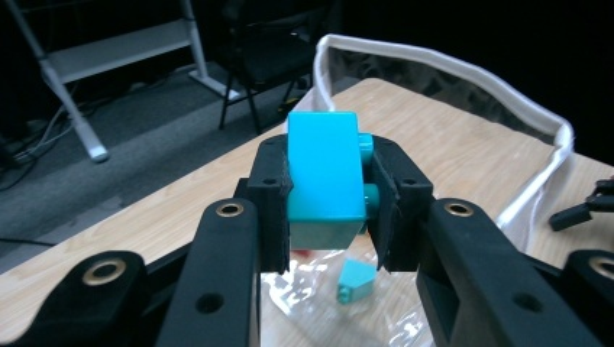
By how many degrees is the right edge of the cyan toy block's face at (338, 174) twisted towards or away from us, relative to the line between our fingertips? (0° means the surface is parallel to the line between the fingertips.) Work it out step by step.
Normal (right, down, forward): (0.01, -0.47, -0.88)
Line between the fingertips: (1.00, 0.00, 0.00)
Result: 0°.

